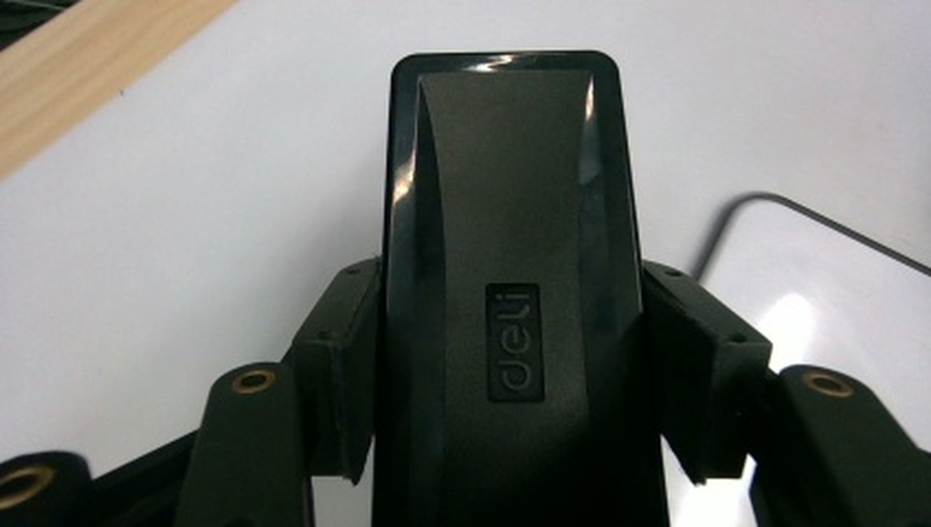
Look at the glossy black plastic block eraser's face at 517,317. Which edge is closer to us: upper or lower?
Lower.
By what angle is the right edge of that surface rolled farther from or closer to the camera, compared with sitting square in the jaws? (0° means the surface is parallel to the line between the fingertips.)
0 deg.
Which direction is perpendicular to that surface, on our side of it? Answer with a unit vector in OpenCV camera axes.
[0.00, -0.31, -0.95]
